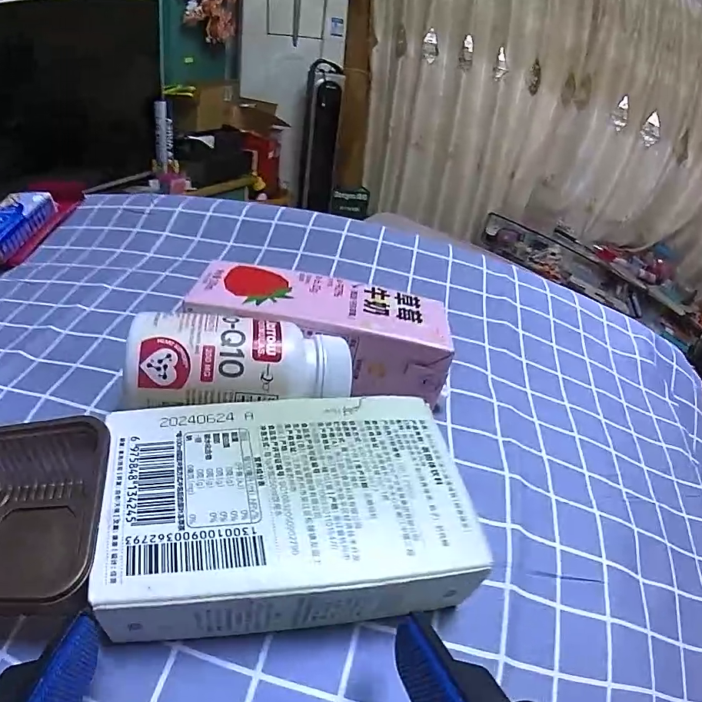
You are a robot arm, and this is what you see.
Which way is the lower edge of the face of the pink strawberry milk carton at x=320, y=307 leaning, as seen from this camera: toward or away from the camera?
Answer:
toward
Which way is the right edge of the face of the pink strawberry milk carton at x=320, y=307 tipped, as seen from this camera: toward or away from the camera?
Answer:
away
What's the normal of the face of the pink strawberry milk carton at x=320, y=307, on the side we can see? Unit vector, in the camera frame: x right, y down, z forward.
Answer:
[0.20, -0.80, -0.56]
